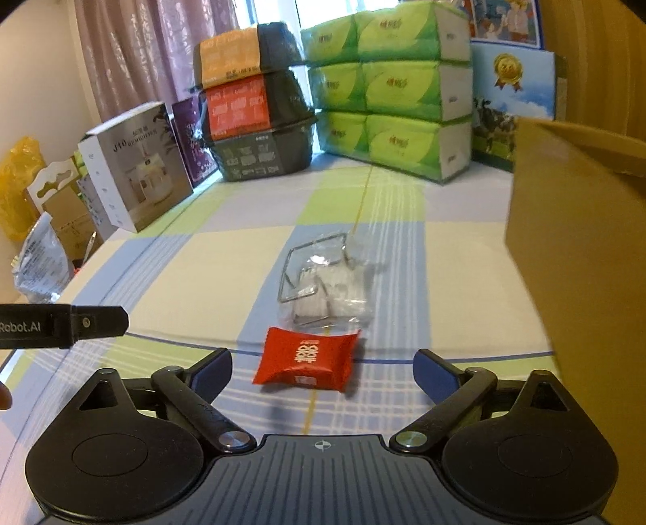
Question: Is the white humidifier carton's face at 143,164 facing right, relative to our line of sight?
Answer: Yes.

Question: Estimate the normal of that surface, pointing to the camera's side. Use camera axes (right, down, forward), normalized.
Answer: x=0.85, y=0.23, z=-0.48

